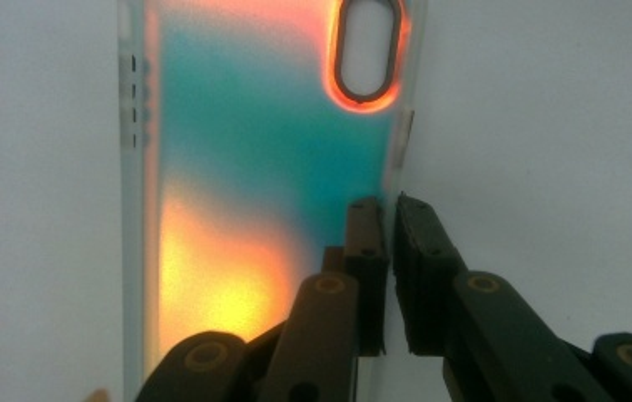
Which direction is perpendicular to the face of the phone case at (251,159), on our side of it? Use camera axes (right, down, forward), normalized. [-0.05, 0.25, -0.97]
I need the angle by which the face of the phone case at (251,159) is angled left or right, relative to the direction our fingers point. 3 deg right
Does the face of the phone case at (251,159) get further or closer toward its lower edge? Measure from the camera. further
